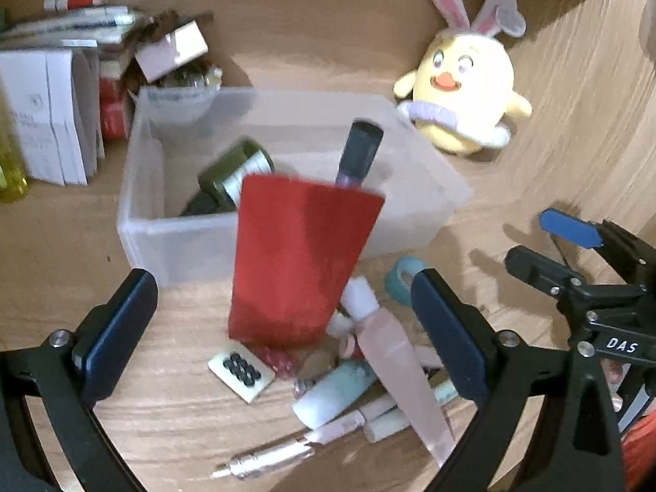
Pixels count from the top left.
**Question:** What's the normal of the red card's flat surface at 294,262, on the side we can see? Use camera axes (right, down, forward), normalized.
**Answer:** x=0.06, y=0.70, z=-0.71

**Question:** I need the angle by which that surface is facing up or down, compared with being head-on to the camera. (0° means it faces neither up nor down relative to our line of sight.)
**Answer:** Down by 47°.

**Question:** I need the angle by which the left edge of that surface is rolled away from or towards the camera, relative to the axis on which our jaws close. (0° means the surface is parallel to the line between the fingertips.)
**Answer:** Away by 3°.

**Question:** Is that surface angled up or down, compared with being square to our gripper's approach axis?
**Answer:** Down.

